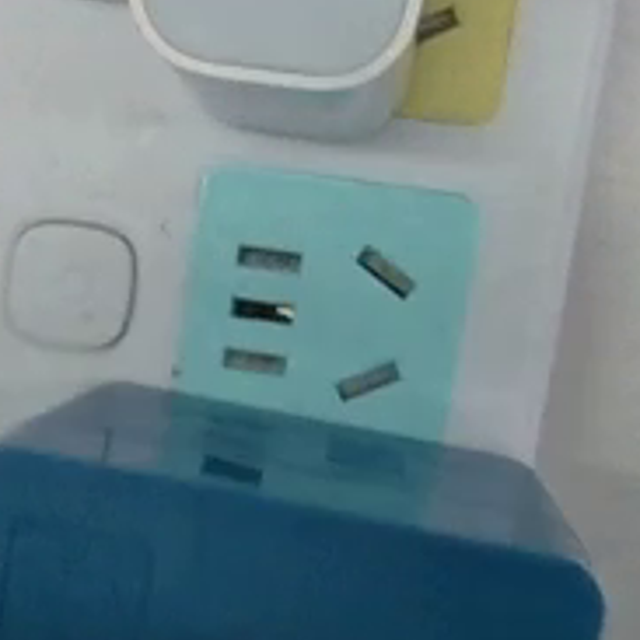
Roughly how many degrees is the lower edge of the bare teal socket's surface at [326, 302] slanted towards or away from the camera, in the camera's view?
towards the camera by 1 degree
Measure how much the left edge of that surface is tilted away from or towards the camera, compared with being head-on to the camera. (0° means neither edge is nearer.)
0 degrees
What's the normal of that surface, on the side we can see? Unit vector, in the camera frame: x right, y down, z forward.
x=0.00, y=0.00, z=-1.00
